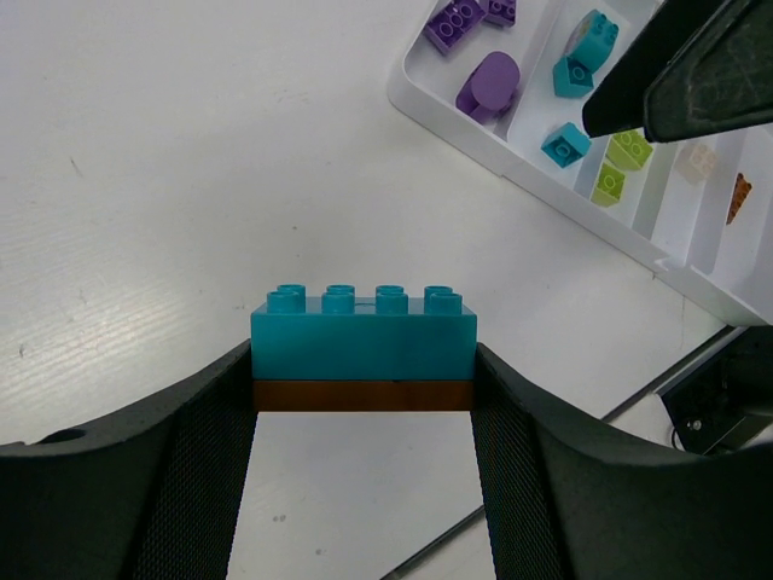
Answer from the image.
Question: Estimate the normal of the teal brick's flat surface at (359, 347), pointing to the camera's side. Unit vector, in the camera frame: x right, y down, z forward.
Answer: (0.04, 0.11, -0.99)

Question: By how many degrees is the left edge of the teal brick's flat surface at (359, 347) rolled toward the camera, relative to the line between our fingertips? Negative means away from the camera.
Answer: 3

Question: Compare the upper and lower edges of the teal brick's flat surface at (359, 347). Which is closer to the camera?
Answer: The upper edge

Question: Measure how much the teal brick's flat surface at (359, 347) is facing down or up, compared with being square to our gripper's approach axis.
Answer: 44 deg up

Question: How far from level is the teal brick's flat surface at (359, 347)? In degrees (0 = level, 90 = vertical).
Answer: 21 deg

